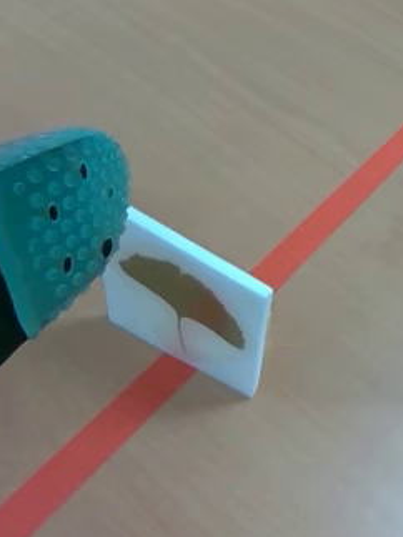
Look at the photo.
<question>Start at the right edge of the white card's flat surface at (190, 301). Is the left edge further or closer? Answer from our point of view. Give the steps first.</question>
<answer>Normal (right, down, forward): [-0.58, 0.67, -0.47]
Result: Further.</answer>
